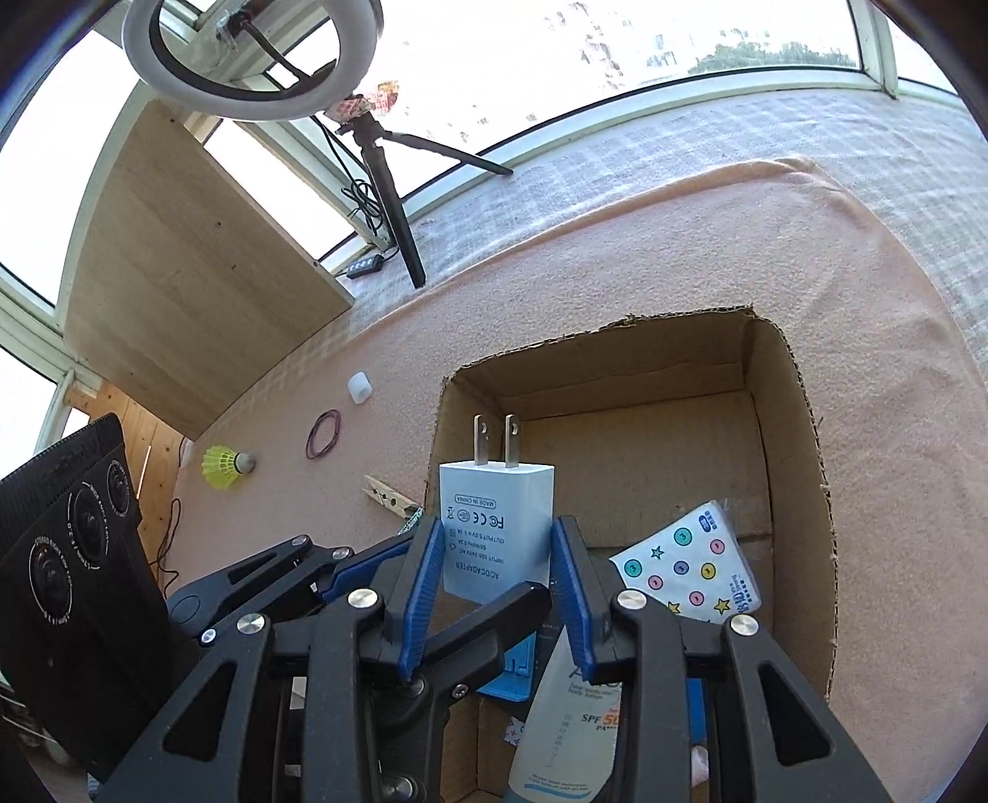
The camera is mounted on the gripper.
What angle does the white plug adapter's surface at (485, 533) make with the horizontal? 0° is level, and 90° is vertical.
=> 22°.
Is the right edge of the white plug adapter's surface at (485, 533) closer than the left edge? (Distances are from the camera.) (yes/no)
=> Yes.
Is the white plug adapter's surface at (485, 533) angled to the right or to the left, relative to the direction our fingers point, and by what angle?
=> Left by 31°.
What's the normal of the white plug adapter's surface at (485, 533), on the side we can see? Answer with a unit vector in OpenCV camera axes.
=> [-0.50, -0.07, -0.86]
